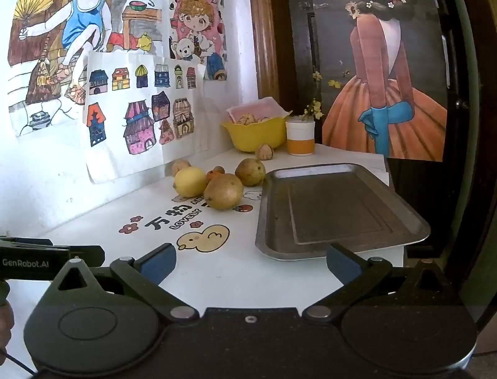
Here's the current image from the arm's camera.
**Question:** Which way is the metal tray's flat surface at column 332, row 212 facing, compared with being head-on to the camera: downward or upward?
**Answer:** upward

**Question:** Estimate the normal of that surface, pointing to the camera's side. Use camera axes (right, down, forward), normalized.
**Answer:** (-0.13, -0.93, -0.35)

